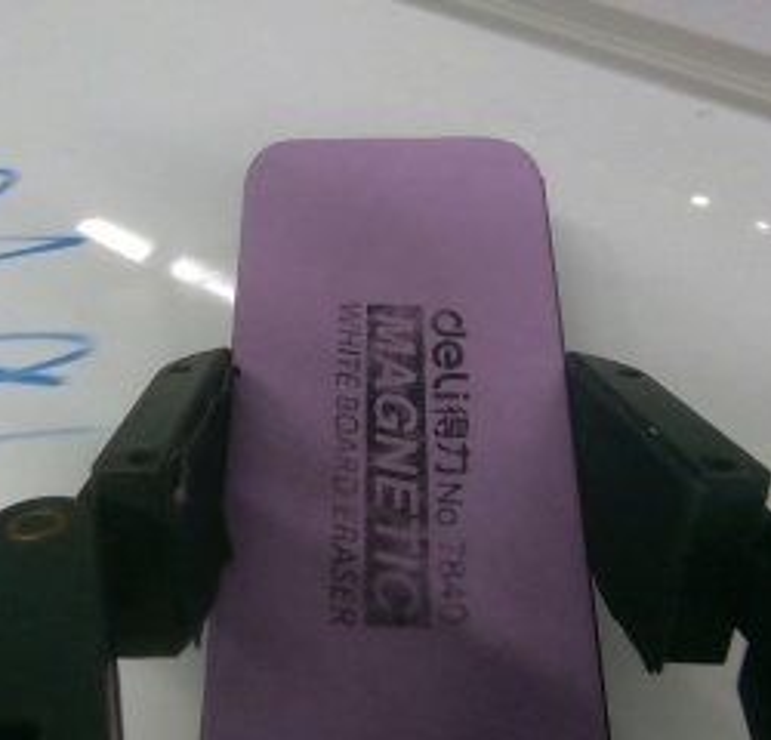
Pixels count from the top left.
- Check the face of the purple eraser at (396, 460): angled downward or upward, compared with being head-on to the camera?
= Up.
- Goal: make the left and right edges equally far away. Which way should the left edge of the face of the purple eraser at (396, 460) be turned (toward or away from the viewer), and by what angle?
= Turn it away from the viewer by 4°.
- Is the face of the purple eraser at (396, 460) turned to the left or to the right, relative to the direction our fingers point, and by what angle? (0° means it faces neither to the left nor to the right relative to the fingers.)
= Left by 3°.
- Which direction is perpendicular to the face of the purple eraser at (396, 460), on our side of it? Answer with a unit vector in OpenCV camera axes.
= (0.04, -0.34, -0.94)
